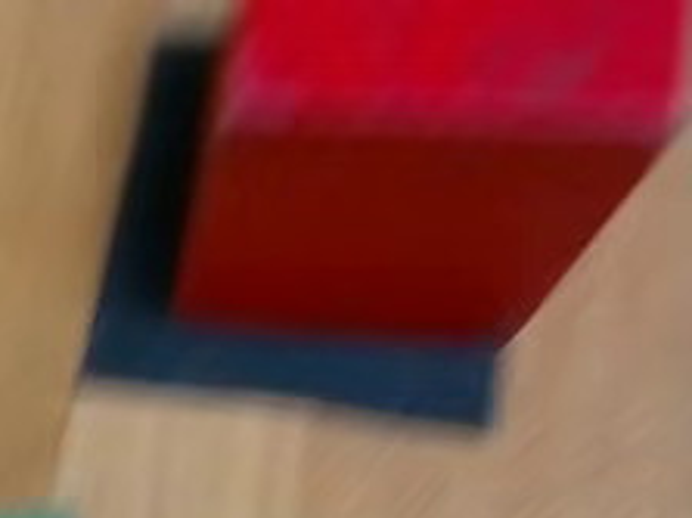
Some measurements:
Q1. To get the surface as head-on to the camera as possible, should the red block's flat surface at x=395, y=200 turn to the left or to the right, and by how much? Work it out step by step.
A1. Normal (right, down, forward): [-0.06, 0.80, -0.60]
Result: Turn it 4 degrees to the right

